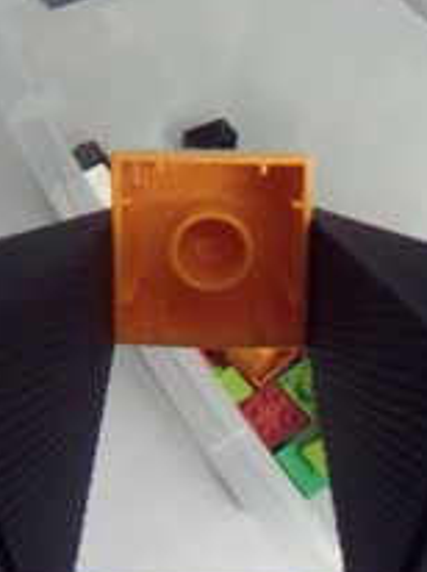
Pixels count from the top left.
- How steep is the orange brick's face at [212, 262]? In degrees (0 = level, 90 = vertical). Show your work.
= Normal (right, down, forward): x=-0.02, y=0.27, z=-0.96
Up: x=0.15, y=-0.40, z=-0.90
Result: 41°
